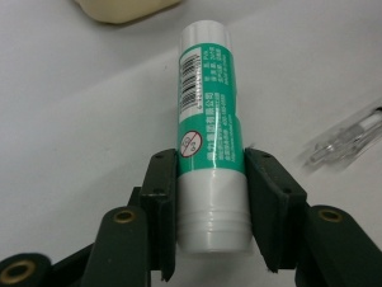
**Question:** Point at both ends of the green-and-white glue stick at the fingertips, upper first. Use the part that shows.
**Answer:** (205, 20) and (210, 253)

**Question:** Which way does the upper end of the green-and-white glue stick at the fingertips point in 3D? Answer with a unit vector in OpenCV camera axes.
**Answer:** [0.01, -0.90, 0.43]

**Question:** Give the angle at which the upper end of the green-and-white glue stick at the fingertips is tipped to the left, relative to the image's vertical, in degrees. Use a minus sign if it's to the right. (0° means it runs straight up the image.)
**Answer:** 1

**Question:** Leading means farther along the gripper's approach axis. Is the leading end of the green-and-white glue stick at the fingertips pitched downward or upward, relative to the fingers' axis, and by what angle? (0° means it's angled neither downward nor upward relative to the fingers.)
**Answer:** Upward by 49°

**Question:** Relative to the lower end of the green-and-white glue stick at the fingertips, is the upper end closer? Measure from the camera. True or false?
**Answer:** False

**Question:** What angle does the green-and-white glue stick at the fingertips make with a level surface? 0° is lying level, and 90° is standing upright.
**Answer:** 6°

